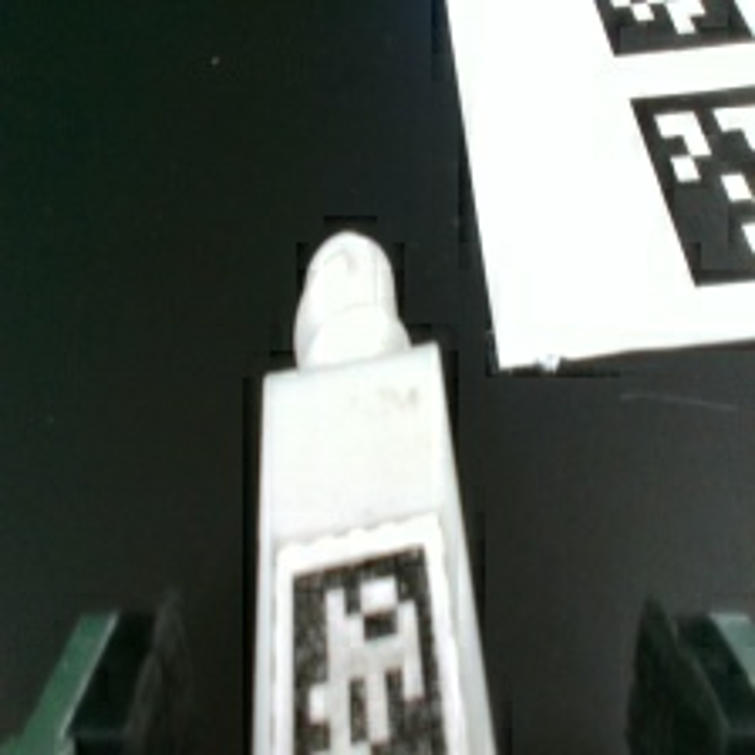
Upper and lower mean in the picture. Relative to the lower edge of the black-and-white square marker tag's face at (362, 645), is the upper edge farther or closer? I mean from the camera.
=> Farther.
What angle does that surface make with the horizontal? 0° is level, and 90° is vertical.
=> 1°.
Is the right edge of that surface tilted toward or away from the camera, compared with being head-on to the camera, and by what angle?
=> 6° toward.
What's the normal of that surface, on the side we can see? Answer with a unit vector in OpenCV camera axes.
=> (-0.06, -0.66, -0.74)
